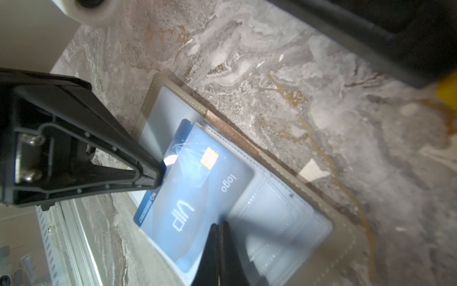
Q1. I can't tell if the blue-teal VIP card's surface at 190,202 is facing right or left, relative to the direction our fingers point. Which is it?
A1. Left.

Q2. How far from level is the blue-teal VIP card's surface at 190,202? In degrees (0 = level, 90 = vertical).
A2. 6 deg.

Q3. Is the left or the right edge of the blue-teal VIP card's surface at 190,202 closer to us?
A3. The right edge.

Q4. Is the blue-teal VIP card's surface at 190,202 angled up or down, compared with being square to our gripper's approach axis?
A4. Up.

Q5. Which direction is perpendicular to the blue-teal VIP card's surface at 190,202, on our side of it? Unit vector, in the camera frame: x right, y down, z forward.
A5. [-0.34, 0.00, -0.94]

